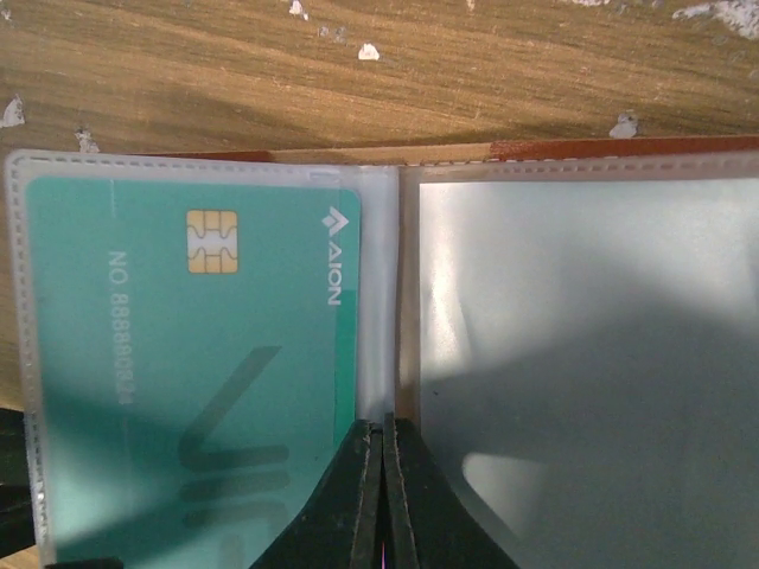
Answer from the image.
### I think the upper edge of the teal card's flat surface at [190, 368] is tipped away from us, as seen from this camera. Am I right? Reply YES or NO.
NO

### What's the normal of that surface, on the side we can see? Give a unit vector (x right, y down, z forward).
(0.19, 0.17, -0.97)

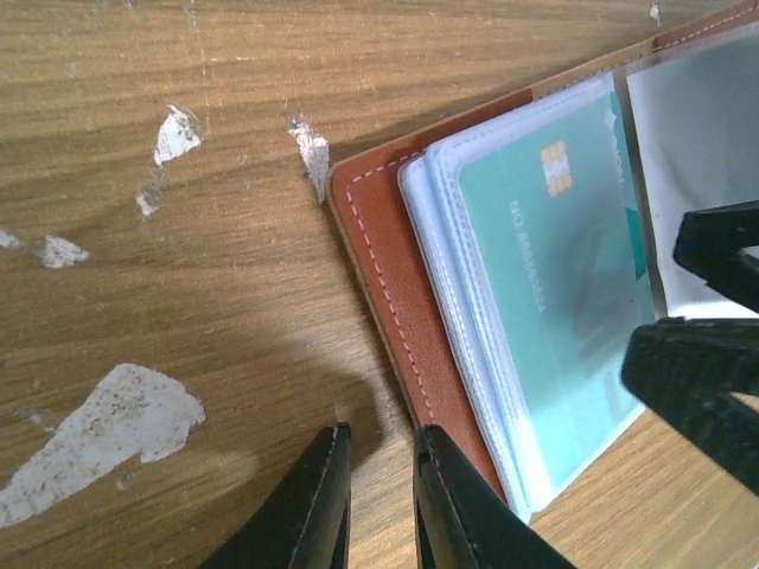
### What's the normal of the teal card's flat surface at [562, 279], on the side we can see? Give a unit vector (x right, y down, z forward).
(0.53, 0.08, -0.84)

